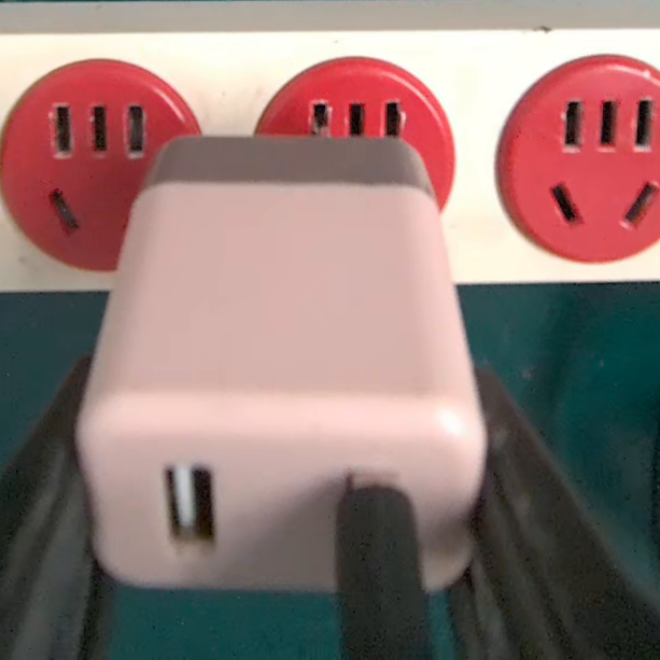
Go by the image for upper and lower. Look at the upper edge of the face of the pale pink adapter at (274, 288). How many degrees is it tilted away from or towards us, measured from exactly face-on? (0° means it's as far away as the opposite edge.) Away by 44°
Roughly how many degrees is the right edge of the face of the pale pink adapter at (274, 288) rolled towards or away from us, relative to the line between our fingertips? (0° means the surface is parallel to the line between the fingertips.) 0°
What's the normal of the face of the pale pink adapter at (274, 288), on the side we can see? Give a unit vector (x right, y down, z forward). (0.04, -0.66, -0.75)
